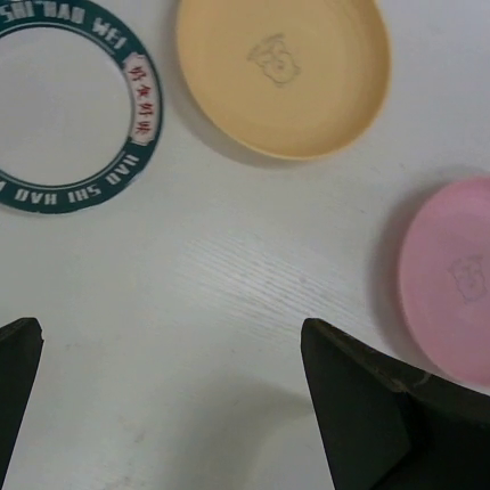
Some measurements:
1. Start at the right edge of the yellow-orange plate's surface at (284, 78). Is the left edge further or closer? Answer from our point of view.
closer
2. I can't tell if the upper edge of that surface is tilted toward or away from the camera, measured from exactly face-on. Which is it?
away from the camera
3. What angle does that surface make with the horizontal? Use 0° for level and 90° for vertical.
1°
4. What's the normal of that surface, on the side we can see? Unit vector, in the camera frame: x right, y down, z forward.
[0.31, -0.13, -0.94]
